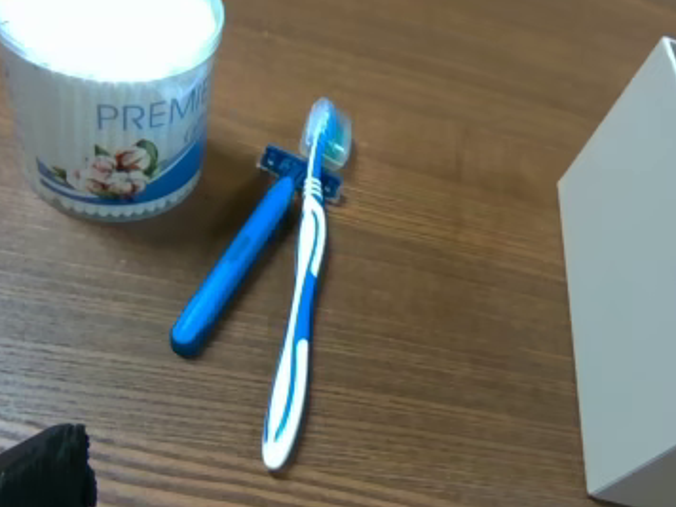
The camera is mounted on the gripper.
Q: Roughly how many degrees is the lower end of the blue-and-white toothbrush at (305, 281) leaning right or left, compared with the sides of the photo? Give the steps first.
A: Ends: lower (277, 470); upper (332, 100)
Result: 8 degrees left
